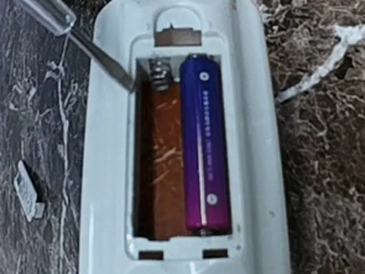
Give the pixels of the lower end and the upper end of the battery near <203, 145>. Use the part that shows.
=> <206, 234> and <199, 56>
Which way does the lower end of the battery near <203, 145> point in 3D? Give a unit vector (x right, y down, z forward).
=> (0.02, 0.94, -0.35)
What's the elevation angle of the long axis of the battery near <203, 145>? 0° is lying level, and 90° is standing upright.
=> 8°.
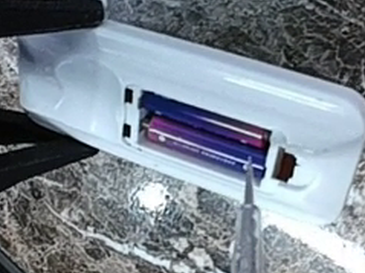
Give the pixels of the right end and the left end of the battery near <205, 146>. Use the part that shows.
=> <266, 165> and <144, 126>
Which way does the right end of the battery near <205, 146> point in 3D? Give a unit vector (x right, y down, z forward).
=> (0.89, 0.29, -0.35)
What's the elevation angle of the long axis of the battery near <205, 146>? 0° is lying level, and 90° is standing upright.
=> 8°.
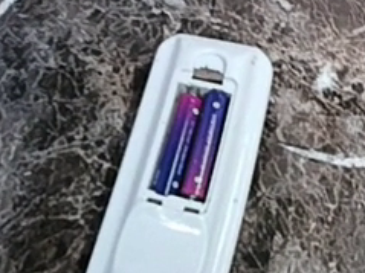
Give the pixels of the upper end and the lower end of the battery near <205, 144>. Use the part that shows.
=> <220, 90> and <190, 198>
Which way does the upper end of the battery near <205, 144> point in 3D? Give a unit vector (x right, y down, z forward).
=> (0.26, -0.88, 0.40)
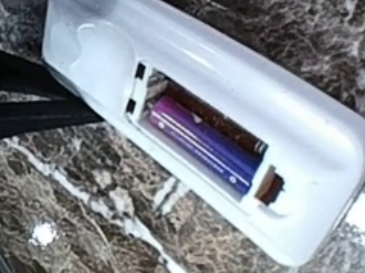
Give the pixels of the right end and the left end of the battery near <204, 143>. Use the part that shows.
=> <255, 181> and <152, 105>
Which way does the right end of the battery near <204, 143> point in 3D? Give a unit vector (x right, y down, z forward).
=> (0.73, 0.52, -0.44)
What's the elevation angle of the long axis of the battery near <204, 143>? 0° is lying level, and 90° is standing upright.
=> 4°.
